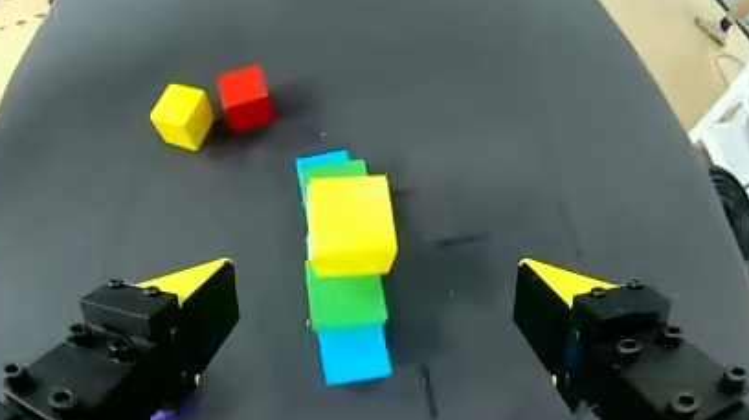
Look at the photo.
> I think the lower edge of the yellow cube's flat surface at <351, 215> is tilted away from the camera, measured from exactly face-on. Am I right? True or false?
False.
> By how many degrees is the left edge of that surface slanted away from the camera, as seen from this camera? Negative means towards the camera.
0
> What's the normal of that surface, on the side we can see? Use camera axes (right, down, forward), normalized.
(0.05, -0.36, -0.93)
